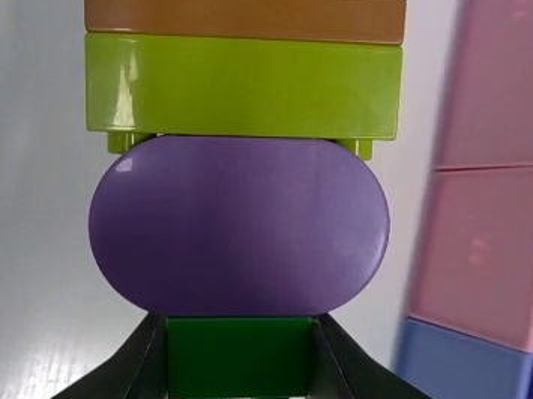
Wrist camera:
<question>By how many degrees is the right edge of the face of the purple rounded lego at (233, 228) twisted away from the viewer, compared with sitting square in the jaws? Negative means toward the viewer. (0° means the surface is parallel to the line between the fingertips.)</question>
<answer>4</answer>
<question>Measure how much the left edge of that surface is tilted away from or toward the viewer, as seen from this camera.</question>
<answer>toward the viewer by 2°</answer>
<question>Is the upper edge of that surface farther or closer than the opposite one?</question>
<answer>closer</answer>
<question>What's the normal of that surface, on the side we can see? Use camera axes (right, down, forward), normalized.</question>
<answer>x=0.10, y=0.14, z=-0.99</answer>
